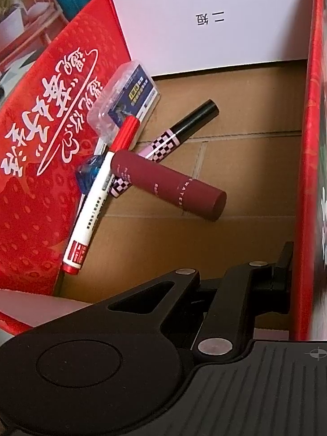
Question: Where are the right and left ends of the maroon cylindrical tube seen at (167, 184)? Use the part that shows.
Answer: (223, 208) and (112, 157)

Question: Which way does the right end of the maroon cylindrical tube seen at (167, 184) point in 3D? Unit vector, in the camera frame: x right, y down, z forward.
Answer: [0.79, 0.38, -0.49]

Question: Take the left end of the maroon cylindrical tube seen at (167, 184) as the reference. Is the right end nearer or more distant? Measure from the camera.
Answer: nearer

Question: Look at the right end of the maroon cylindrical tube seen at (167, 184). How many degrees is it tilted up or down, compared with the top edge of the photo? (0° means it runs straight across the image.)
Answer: 25 degrees down

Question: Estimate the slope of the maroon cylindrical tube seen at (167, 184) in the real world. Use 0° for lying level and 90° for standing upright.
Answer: 8 degrees

